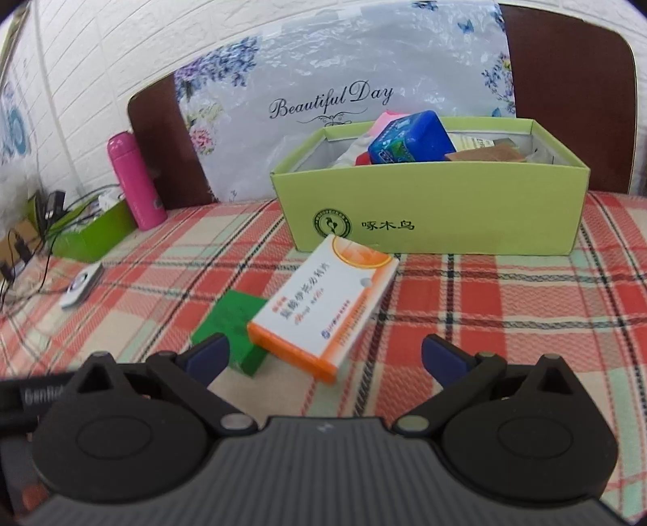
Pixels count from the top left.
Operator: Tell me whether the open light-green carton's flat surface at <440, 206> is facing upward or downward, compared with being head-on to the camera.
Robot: downward
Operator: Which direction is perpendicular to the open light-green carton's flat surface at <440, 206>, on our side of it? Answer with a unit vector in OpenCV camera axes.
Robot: [-0.29, 0.66, -0.69]
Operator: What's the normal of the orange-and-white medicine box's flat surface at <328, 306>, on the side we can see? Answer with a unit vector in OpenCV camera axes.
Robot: [0.04, -0.71, -0.70]
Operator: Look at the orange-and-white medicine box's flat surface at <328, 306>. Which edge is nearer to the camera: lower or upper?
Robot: the lower edge
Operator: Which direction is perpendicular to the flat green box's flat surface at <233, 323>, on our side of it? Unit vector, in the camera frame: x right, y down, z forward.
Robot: [-0.23, -0.76, -0.61]
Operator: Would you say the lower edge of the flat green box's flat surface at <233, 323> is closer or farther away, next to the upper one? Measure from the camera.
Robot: closer
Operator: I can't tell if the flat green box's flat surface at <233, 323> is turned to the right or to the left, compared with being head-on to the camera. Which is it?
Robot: to the left
